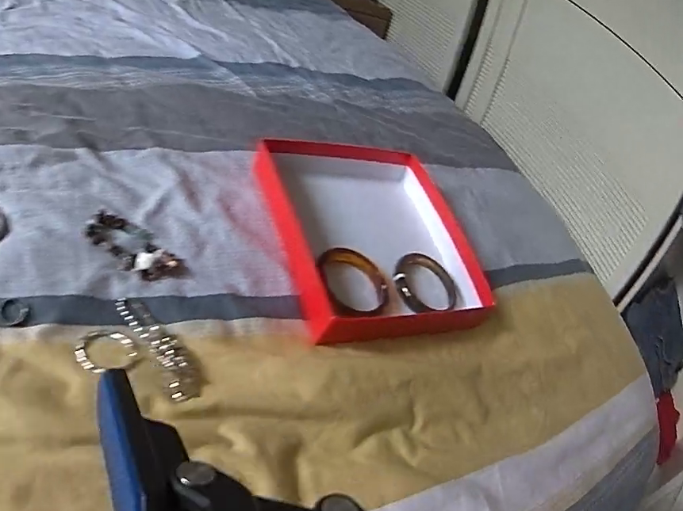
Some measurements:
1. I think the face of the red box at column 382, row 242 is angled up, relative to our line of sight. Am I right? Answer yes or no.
yes
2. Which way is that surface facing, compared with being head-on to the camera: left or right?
right
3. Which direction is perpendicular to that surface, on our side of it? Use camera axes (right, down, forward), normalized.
(0.42, -0.64, -0.64)
